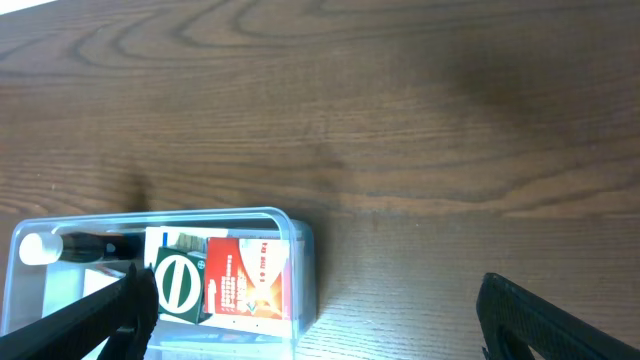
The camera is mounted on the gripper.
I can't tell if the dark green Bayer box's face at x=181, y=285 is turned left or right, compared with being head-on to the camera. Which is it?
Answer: Left
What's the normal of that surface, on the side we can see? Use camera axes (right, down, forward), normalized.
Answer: [-0.30, -0.12, -0.95]
